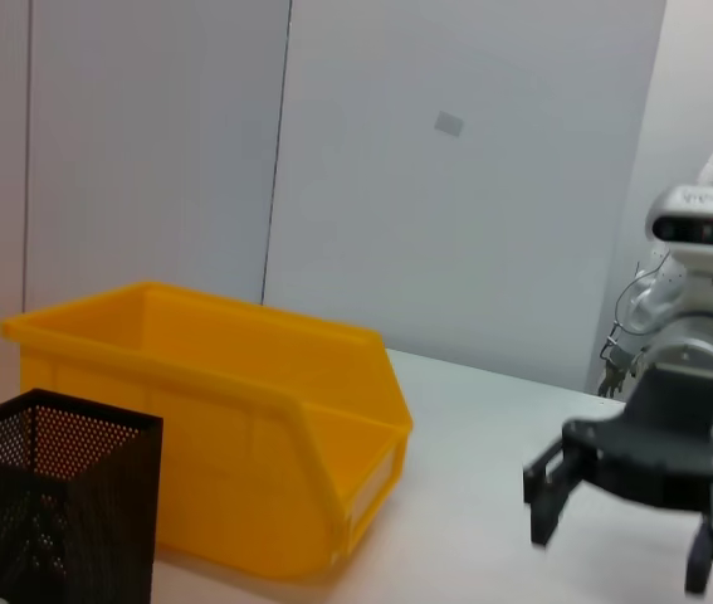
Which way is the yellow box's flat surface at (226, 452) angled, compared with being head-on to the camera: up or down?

down

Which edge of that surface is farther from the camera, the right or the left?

the left edge

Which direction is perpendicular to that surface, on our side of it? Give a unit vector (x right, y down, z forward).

[-0.36, 0.29, -0.89]

